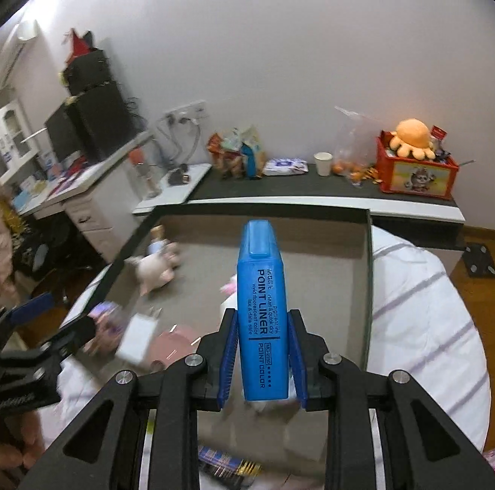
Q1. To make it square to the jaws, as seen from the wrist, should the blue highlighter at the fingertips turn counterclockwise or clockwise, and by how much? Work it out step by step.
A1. Ends: upper (256, 220); lower (269, 400)
Axis, lower to upper (right, down, forward): x=-0.04, y=-0.86, z=0.52
Fingers: x=0.05, y=-0.20, z=0.98
Result: turn it 5° clockwise

